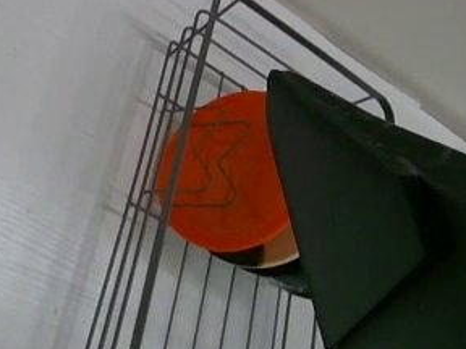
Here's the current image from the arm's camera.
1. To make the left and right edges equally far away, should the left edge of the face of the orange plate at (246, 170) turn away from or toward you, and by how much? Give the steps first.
Normal (right, down, forward): x=-0.43, y=-0.39, z=-0.81
Result: turn it toward me by 27 degrees
